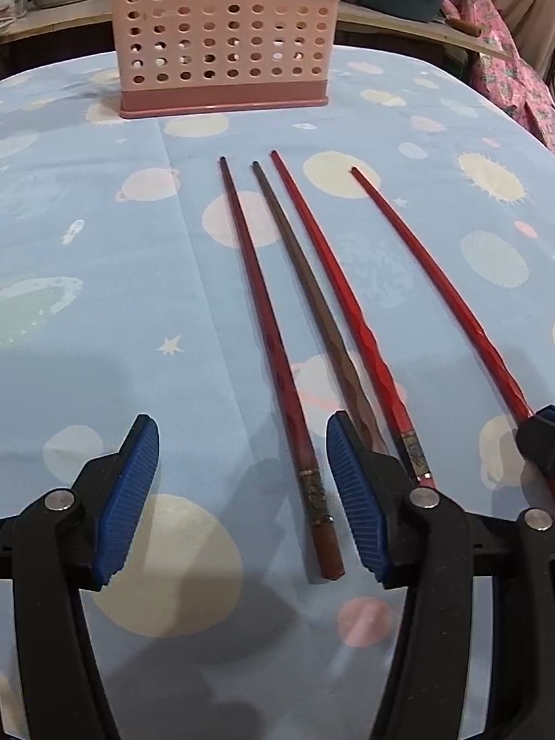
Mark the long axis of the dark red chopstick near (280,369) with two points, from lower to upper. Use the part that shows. (333,580) and (222,157)
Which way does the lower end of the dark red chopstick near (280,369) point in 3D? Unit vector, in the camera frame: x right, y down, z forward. x=0.22, y=0.86, z=-0.47
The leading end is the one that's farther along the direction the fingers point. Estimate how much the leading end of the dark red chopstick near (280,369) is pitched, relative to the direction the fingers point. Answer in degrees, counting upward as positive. 37
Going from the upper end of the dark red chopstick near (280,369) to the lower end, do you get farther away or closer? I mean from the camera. Closer
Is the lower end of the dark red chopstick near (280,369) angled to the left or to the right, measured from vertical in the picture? Right
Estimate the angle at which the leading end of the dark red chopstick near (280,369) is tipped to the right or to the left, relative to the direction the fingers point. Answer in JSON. {"direction": "left", "degrees": 12}
